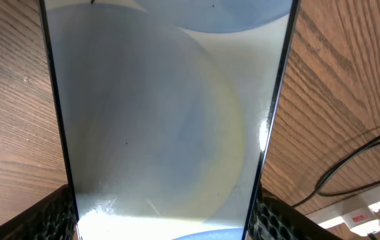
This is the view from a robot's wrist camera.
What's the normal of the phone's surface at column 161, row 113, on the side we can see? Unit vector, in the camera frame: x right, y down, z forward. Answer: [0.10, 0.36, -0.93]
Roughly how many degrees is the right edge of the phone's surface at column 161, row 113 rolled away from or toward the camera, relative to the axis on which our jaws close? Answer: 0 degrees
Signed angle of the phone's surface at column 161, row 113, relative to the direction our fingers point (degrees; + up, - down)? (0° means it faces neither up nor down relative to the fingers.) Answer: 5
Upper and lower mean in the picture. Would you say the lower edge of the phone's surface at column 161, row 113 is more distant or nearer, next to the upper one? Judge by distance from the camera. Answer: more distant
